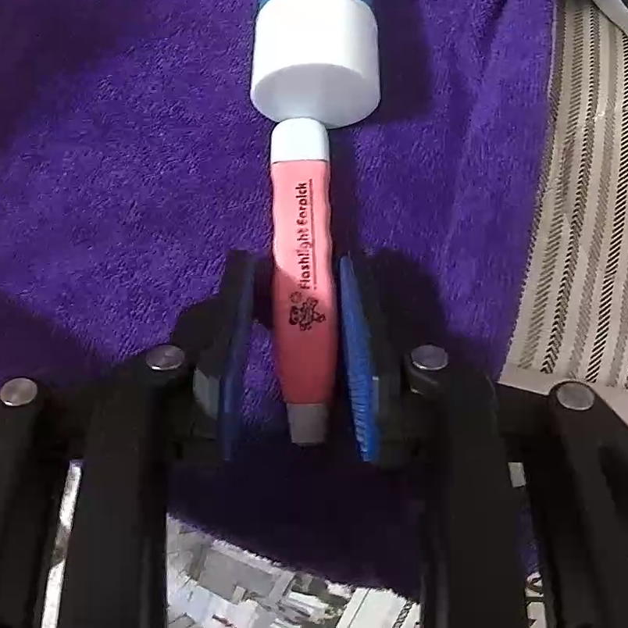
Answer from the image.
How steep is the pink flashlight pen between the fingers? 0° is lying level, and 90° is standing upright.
2°
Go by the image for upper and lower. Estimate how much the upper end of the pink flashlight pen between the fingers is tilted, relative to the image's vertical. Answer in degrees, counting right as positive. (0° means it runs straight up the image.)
-2
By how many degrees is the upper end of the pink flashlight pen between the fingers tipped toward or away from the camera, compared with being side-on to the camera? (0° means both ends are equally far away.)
6° away
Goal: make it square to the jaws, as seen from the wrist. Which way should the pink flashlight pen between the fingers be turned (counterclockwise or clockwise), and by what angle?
turn it 3° clockwise
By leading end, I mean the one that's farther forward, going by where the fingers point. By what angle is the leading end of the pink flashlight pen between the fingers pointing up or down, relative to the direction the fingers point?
51° up
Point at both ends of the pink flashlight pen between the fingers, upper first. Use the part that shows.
(298,158) and (309,445)
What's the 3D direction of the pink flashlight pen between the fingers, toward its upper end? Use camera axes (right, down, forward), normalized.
x=-0.04, y=-1.00, z=0.06
